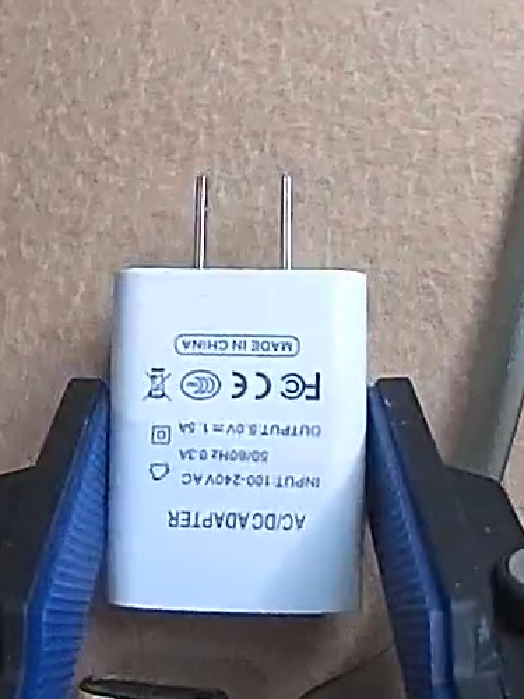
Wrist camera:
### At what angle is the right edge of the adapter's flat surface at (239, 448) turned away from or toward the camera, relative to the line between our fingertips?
toward the camera by 3°

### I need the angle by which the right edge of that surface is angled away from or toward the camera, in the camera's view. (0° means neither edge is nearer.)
toward the camera by 3°

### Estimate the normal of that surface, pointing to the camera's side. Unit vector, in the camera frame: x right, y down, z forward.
[-0.02, -0.06, -1.00]

